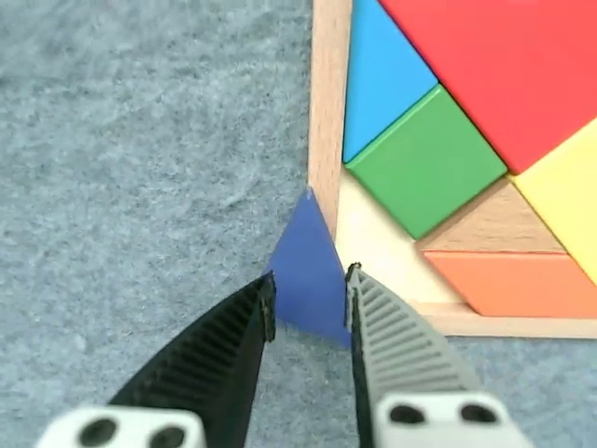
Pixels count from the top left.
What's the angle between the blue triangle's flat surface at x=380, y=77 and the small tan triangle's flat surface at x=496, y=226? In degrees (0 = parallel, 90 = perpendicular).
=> 1°
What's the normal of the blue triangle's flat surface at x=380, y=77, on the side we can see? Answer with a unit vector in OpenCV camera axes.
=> x=-0.03, y=0.41, z=-0.91
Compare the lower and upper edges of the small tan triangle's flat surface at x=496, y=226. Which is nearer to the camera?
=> upper
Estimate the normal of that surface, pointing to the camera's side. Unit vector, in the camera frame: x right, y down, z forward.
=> x=-0.02, y=0.41, z=-0.91
